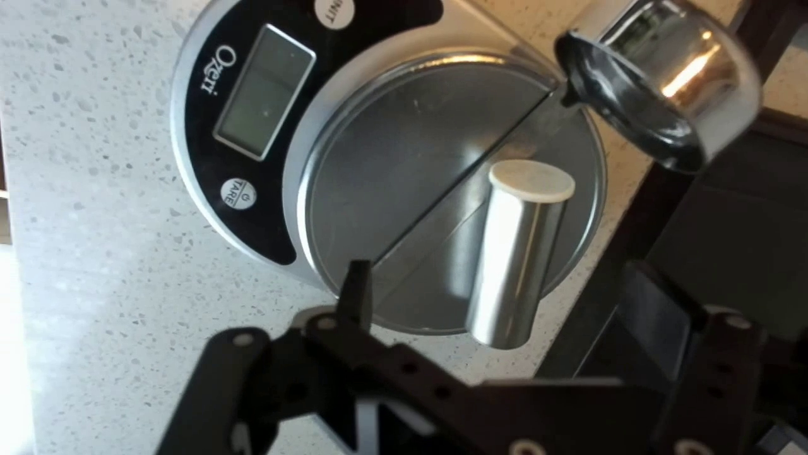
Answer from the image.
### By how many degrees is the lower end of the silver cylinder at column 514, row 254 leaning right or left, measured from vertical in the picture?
left by 13°

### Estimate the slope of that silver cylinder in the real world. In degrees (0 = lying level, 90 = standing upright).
1°

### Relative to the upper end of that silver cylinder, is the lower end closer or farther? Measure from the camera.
farther

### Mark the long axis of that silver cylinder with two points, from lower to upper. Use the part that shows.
column 492, row 347 and column 535, row 161

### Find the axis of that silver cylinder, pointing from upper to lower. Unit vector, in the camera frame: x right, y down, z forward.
x=-0.08, y=0.87, z=0.48

